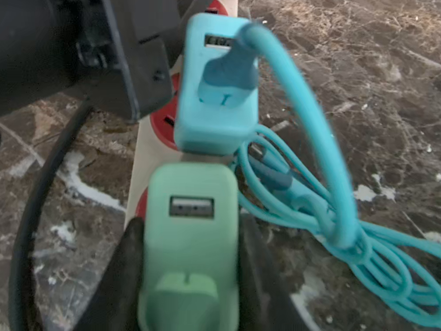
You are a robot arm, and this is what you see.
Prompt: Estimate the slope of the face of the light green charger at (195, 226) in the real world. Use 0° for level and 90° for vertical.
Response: 8°.

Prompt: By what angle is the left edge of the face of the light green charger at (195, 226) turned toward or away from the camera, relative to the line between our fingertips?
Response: 1° toward.

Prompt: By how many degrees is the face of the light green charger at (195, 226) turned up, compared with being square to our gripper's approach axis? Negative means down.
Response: 43

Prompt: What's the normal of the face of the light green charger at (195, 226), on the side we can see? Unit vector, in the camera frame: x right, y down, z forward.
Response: (0.11, 0.03, -0.99)

